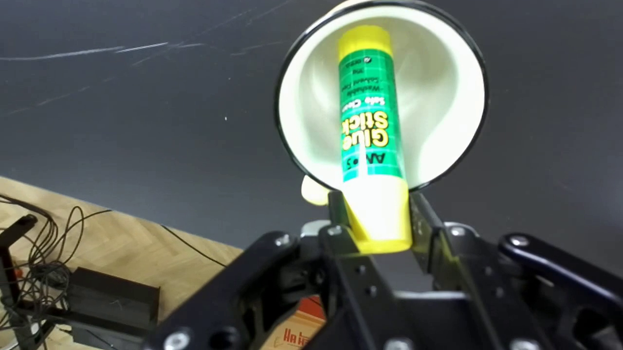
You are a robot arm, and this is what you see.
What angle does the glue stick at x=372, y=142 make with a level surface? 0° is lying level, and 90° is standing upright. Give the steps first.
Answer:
Ends: upper x=363, y=25; lower x=380, y=252
Axis, lower to upper (right, down, forward): x=-0.02, y=-0.96, z=0.28
Up: x=-0.10, y=0.53, z=-0.84
Result: 48°.
